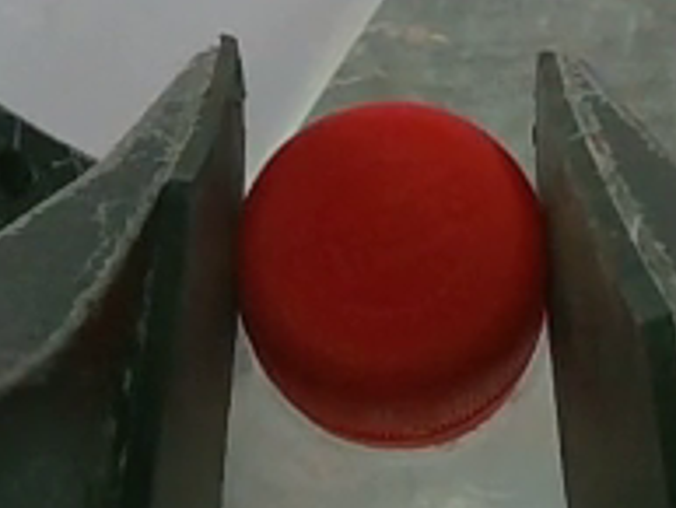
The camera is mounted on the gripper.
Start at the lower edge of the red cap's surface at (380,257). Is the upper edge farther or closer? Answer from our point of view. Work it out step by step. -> Normal (right, down, forward): [-0.05, -0.35, -0.94]
Result: farther
